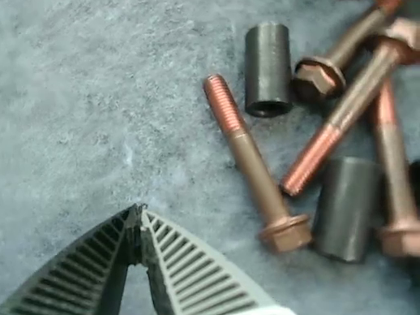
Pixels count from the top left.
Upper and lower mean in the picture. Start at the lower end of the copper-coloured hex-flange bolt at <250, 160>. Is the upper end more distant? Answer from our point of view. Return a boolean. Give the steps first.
Ends: upper <209, 76>; lower <293, 250>
Axis, lower to upper (right, down, forward): (-0.37, -0.87, 0.32)
Result: True
